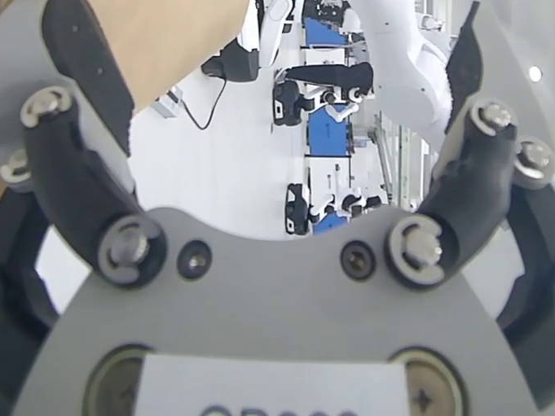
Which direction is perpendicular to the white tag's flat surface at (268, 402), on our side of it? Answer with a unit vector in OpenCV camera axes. (-0.13, -0.39, -0.91)
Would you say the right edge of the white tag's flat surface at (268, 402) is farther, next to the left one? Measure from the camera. No
